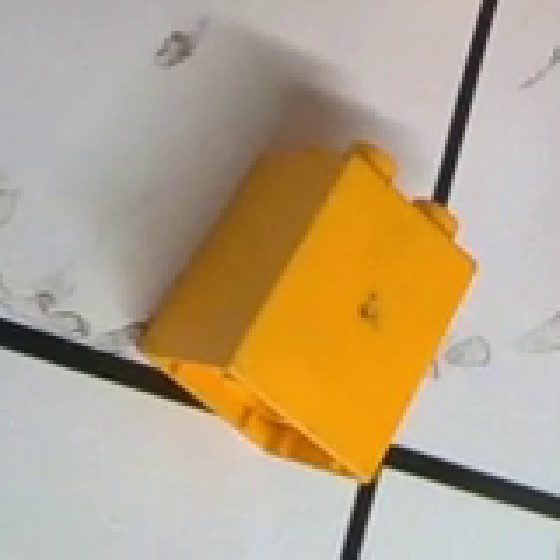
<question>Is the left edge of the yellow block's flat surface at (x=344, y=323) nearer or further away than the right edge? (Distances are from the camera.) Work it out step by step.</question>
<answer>Normal (right, down, forward): x=0.49, y=0.04, z=-0.87
Result: nearer</answer>
